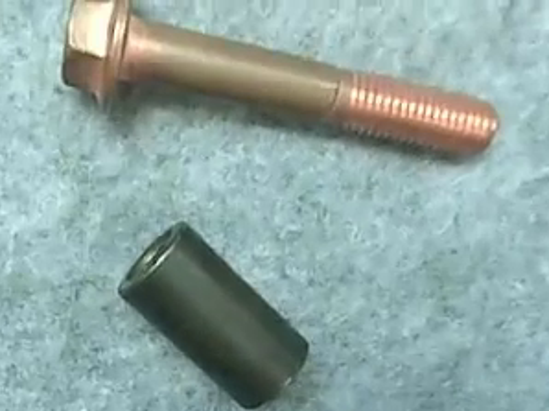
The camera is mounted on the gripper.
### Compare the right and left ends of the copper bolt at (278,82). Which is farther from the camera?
Right

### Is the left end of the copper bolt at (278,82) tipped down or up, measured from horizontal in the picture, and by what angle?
Up by 13°

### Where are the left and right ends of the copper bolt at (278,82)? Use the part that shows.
(67,32) and (495,134)

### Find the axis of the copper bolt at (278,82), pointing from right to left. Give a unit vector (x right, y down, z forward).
(-0.95, -0.22, -0.23)

